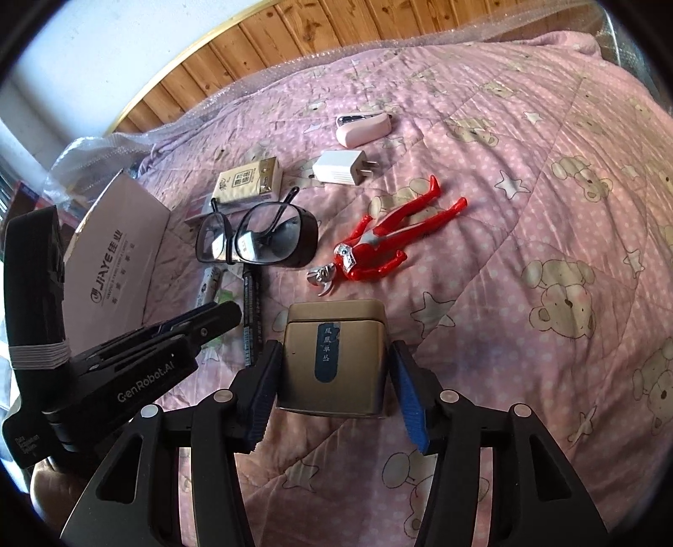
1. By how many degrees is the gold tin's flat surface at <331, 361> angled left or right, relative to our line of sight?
Left by 14°
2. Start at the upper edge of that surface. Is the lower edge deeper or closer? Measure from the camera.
Closer
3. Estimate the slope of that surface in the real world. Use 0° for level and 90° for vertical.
8°
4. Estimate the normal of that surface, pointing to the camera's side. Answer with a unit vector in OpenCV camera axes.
x=-0.23, y=-0.50, z=-0.84
